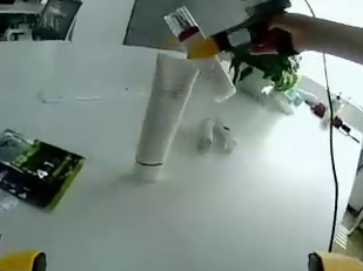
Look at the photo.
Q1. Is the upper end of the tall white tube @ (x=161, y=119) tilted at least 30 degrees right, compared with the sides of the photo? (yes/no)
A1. no

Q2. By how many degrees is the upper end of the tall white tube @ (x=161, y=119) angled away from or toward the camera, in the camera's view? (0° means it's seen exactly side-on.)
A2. toward by 25 degrees

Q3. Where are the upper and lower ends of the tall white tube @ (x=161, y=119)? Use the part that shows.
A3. (x=180, y=58) and (x=144, y=180)

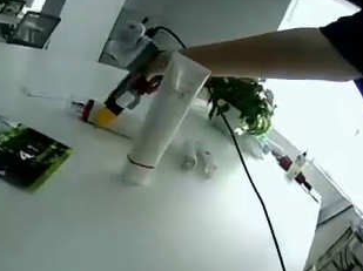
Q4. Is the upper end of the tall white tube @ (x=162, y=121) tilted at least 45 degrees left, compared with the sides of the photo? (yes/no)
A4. no

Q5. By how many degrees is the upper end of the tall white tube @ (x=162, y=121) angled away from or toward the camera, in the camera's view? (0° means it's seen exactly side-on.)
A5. toward by 14 degrees

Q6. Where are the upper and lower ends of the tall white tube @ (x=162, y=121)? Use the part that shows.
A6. (x=193, y=60) and (x=129, y=182)

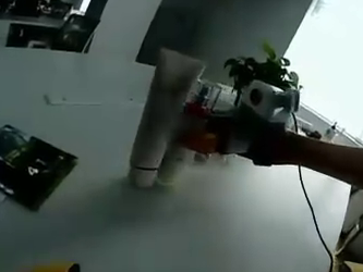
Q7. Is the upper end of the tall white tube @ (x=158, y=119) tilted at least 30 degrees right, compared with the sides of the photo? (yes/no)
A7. no

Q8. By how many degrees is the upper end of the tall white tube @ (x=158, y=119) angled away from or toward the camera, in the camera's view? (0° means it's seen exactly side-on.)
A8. toward by 21 degrees

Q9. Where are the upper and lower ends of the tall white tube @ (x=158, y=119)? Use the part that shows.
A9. (x=183, y=55) and (x=138, y=186)

